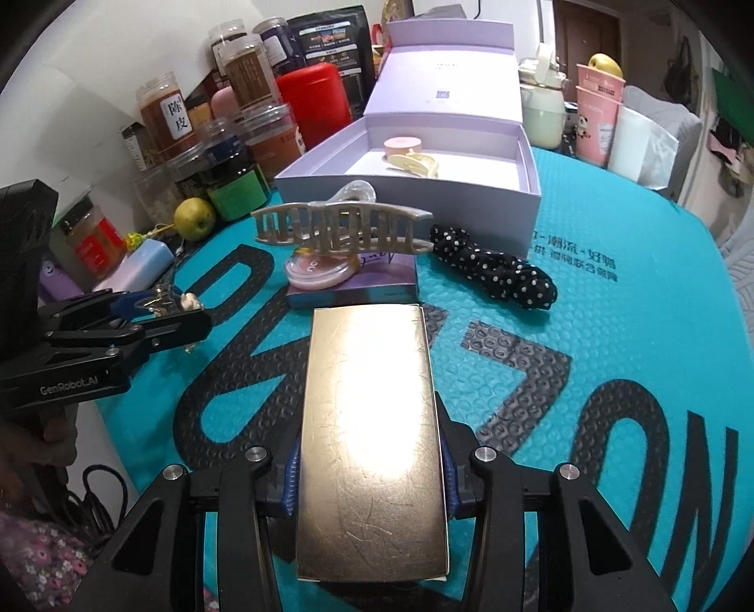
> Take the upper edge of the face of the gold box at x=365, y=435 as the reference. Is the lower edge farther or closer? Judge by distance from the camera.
closer
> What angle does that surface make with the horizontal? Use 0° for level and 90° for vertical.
6 deg
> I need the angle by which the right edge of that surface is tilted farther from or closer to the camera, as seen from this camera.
5 deg closer
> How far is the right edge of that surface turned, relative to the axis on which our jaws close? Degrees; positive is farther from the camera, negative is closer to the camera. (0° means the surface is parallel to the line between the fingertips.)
-5
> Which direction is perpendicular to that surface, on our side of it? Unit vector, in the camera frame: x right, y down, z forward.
[-0.06, -0.59, -0.81]
